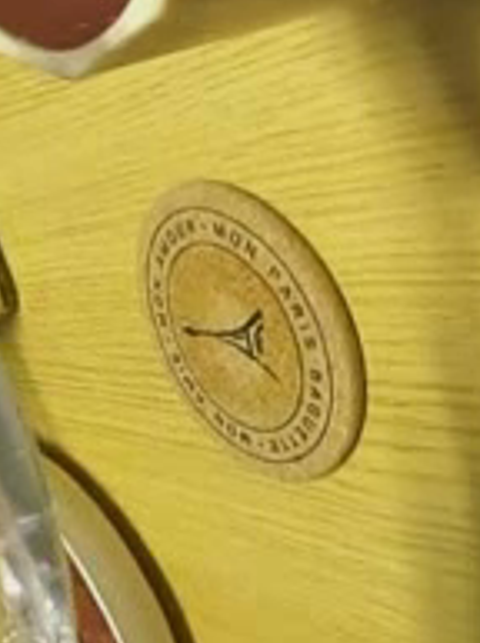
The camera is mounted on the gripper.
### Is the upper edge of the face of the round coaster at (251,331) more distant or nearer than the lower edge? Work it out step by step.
Normal (right, down, forward): (-0.78, 0.28, -0.56)
Result: Nearer

